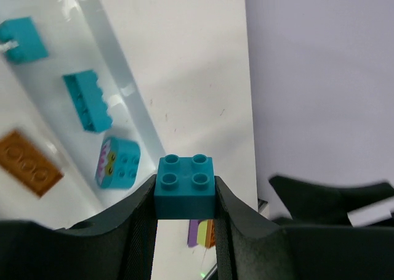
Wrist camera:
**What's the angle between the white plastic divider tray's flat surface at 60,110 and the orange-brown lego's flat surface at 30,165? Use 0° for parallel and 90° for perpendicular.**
4°

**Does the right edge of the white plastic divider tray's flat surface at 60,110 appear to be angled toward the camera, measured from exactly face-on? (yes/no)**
no

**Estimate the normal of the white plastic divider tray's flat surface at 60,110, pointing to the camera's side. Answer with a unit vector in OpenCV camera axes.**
[0.76, 0.14, -0.64]

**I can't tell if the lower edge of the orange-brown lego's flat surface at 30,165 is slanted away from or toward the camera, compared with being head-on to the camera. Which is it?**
away from the camera

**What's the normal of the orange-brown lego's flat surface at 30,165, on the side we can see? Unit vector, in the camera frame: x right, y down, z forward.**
[0.71, 0.18, -0.68]

